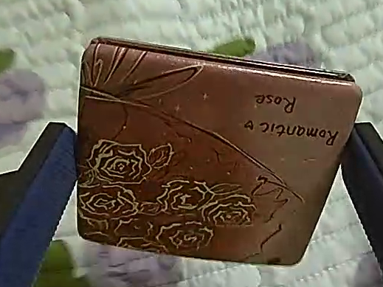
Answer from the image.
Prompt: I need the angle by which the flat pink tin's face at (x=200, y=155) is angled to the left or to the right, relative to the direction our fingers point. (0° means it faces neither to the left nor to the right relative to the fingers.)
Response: to the left by 2°

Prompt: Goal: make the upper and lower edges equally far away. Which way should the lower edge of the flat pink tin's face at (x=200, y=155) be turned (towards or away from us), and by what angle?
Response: turn it towards us by 31°

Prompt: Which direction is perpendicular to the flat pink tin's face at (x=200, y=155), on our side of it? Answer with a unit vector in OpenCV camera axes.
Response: x=-0.05, y=0.49, z=-0.87

